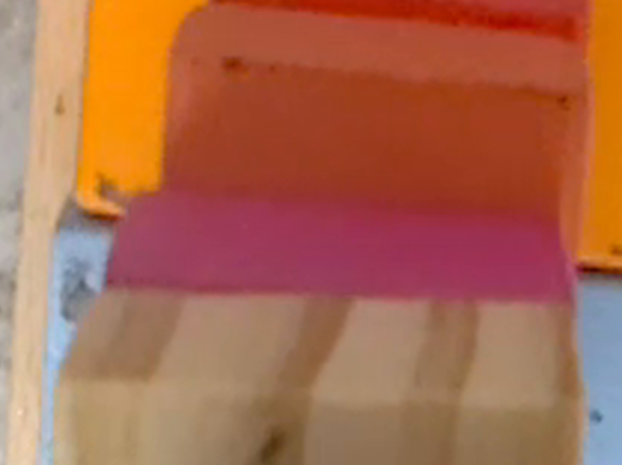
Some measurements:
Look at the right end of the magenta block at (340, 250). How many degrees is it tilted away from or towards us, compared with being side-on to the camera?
towards us by 2°

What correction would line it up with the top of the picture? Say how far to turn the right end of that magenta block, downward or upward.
turn it upward by 3°

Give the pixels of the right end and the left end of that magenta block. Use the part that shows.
(573, 263) and (108, 237)

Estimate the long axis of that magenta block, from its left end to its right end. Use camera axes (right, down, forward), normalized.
(1.00, 0.05, -0.04)

